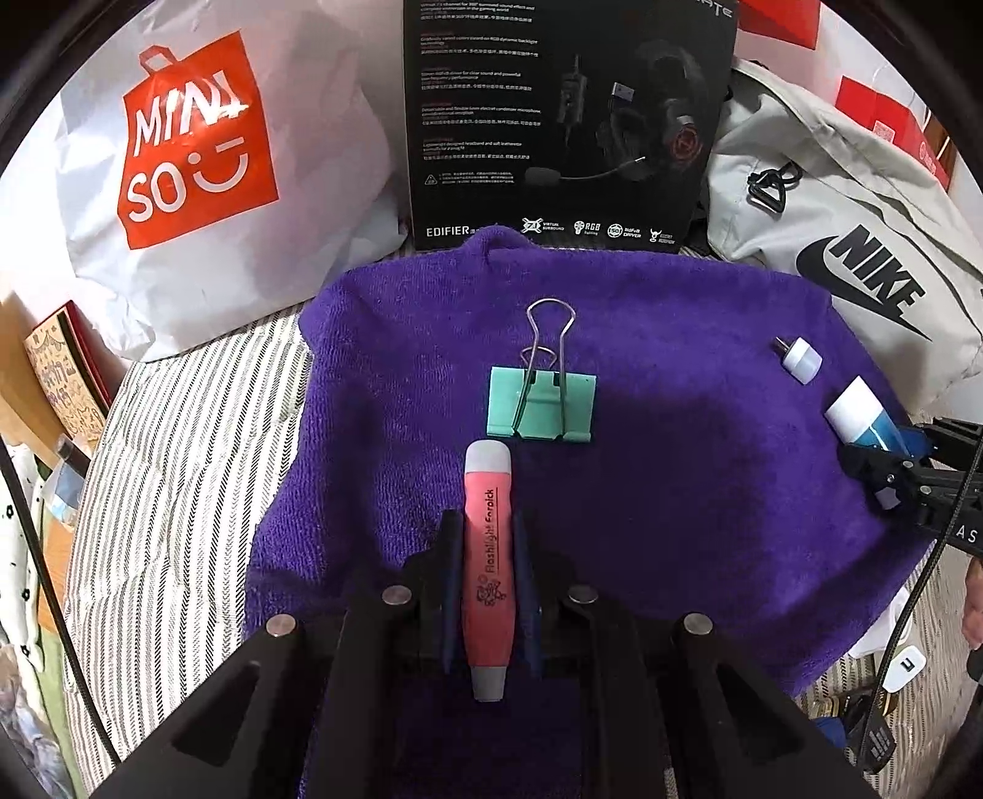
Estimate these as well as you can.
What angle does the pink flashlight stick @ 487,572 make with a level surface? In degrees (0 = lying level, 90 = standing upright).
1°
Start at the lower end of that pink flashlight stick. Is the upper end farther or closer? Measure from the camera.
farther
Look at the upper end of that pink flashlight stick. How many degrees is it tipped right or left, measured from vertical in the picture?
2° left
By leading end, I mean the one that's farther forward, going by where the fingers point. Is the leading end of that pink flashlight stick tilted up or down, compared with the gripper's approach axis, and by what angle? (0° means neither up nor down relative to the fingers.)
42° up
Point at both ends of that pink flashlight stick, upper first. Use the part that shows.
484,440 and 491,702
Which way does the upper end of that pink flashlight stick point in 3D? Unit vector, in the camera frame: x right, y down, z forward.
x=-0.03, y=-0.80, z=0.60
